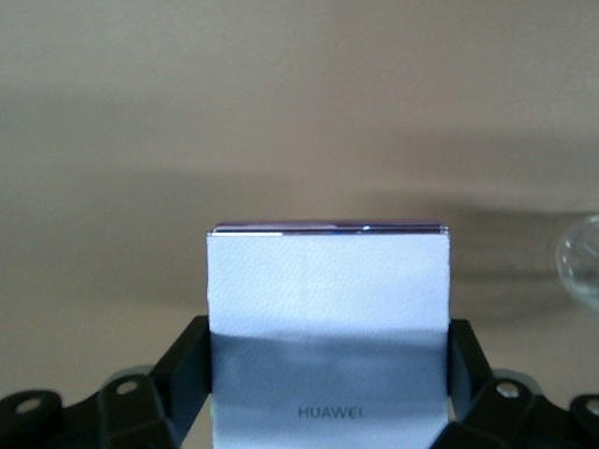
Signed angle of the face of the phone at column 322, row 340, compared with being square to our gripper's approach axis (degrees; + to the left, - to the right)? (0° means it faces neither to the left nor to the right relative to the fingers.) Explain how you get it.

Normal (right, down, forward): x=-0.16, y=0.14, z=-0.98
Fingers: x=0.13, y=-0.23, z=0.96
Result: 1

